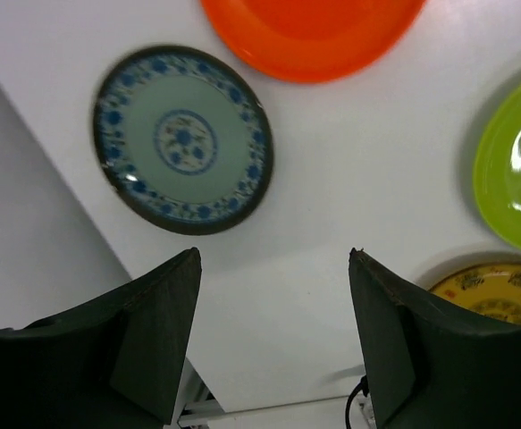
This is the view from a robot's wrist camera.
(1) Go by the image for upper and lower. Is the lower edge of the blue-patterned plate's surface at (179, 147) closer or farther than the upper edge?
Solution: farther
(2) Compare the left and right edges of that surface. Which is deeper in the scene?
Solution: the left edge
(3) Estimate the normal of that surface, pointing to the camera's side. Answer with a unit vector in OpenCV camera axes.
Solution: [-0.22, 0.41, -0.88]
